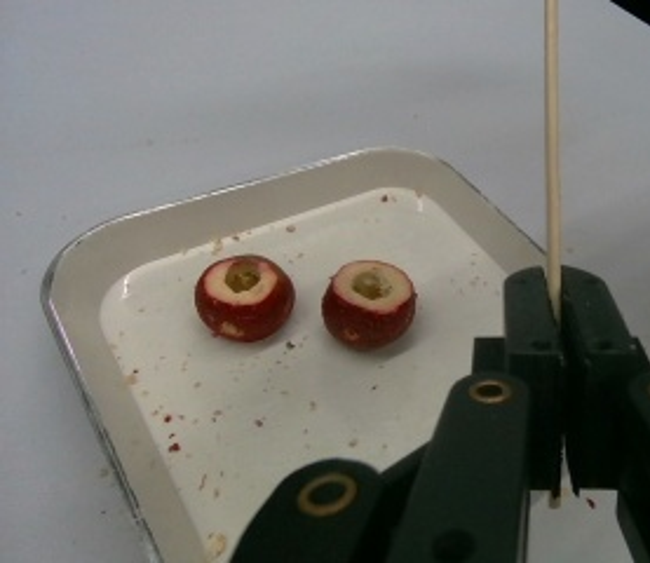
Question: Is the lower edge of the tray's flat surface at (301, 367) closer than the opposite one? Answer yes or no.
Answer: yes

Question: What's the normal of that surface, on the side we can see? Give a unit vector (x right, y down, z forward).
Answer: x=-0.03, y=-0.66, z=-0.75

